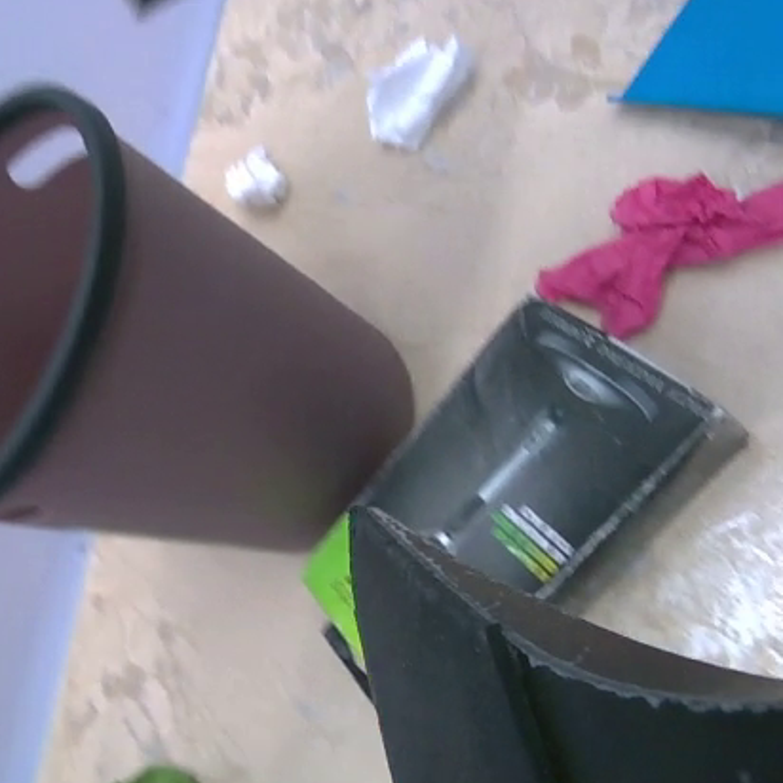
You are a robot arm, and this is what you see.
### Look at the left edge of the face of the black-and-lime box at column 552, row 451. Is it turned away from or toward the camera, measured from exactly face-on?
away from the camera

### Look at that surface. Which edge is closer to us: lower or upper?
the lower edge

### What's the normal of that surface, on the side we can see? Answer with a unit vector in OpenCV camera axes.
[-0.52, -0.27, -0.81]

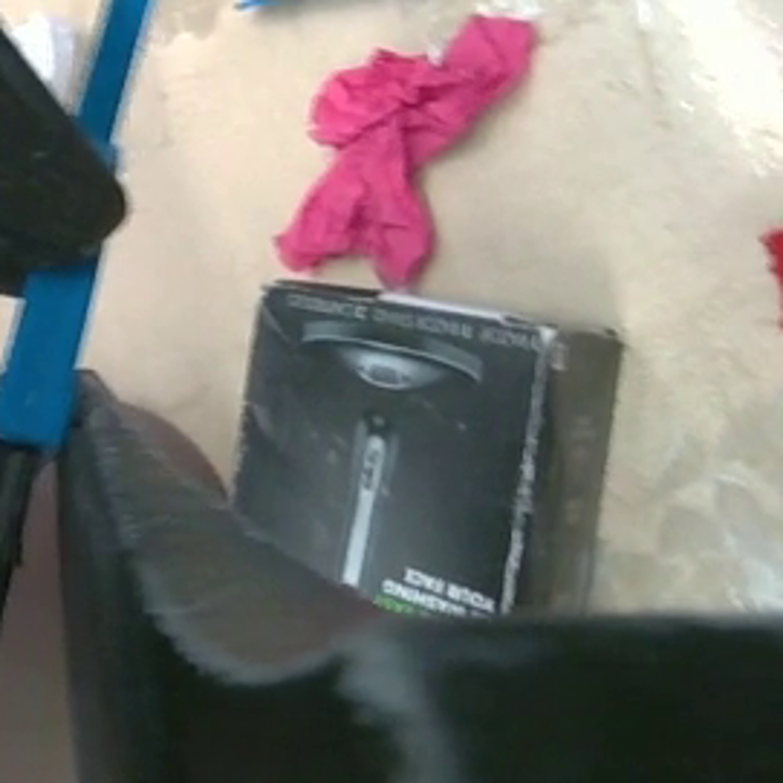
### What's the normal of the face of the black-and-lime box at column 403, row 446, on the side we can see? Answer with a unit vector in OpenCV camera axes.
[-0.51, 0.01, -0.86]

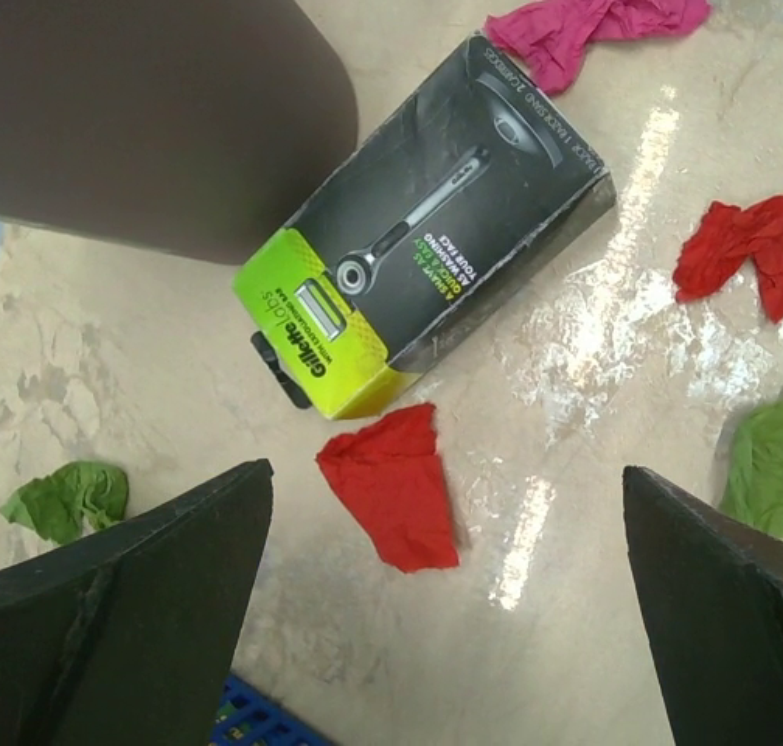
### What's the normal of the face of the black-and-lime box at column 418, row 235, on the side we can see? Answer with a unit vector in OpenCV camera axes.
[-0.42, -0.02, -0.91]

